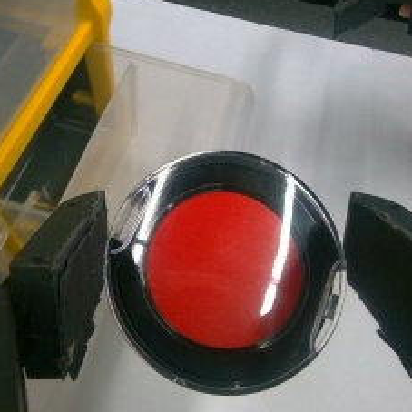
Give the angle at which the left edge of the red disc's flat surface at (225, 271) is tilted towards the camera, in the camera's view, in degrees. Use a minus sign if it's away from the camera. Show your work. Normal (right, down, forward): x=0.11, y=-0.31, z=-0.95
Result: 9
